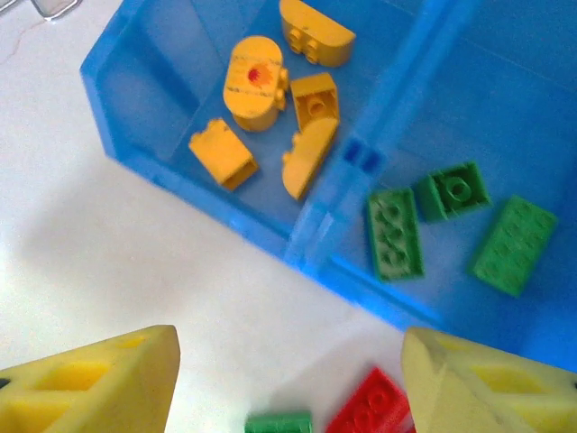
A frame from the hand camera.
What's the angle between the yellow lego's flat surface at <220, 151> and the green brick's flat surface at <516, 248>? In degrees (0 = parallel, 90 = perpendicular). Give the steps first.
Normal (right, down, forward): [-0.06, -0.13, -0.99]
Other normal: [-0.09, -0.10, -0.99]
Result: 2°
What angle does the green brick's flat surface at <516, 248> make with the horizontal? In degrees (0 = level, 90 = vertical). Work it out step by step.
Normal (right, down, forward): [-0.09, -0.10, -0.99]
Up: [-0.08, -0.09, -0.99]
Result: 0°
